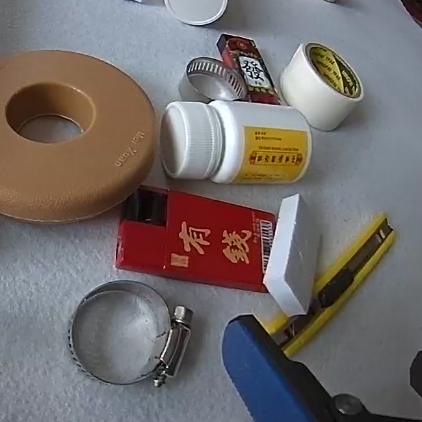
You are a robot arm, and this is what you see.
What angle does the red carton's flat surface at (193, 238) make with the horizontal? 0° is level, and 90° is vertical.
1 degree
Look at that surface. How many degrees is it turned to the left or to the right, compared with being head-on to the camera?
26 degrees right
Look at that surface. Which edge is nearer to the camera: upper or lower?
lower
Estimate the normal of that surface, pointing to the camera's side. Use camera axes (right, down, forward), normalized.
x=0.44, y=-0.42, z=-0.79
